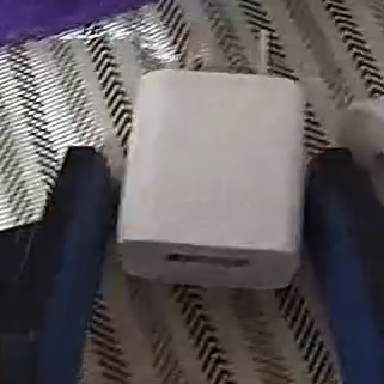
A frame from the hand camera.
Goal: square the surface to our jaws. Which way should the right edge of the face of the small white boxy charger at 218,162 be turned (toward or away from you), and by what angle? 0°.
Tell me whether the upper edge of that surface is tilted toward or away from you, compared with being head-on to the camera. Away.
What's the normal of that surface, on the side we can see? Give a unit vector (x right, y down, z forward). x=-0.01, y=-0.32, z=-0.95
